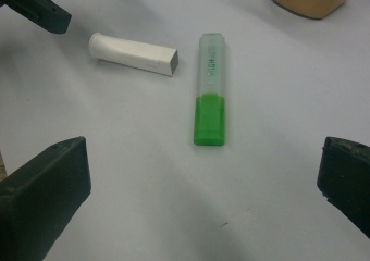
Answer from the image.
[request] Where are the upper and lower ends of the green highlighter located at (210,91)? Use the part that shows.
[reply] (213,34) and (208,145)
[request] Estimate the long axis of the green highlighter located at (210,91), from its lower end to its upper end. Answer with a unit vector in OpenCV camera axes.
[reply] x=0.08, y=-0.87, z=0.48
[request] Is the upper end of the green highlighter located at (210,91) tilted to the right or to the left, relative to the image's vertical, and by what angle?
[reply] To the right by 2°
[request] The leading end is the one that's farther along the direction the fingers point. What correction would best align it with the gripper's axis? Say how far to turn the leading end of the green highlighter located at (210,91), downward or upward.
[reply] Turn it downward by 43°
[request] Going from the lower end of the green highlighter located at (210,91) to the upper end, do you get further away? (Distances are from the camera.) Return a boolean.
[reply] True
